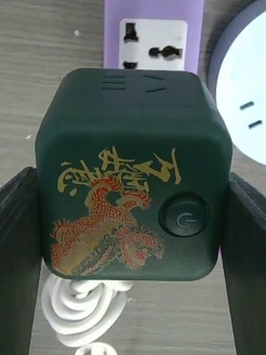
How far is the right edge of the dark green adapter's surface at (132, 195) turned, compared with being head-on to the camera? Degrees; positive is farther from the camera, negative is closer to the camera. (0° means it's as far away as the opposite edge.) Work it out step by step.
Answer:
Normal (right, down, forward): x=-0.01, y=0.44, z=-0.90
Result: -1
